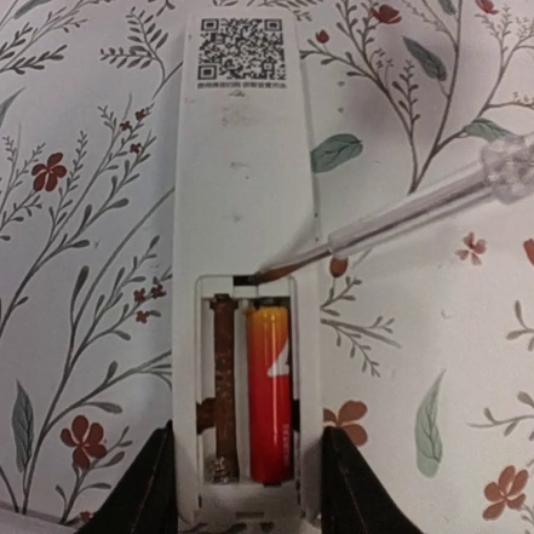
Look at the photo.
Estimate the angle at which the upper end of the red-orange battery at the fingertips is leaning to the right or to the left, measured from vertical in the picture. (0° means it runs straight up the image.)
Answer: to the left by 2°
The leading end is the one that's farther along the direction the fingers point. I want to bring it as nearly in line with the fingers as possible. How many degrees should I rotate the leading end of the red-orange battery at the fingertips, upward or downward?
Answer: turn it downward by 52°
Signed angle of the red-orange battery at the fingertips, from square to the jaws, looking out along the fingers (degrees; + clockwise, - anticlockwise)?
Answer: -2
